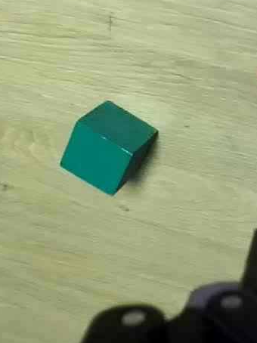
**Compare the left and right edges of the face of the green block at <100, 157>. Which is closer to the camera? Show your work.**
Normal (right, down, forward): (-0.43, 0.44, -0.79)
Result: right

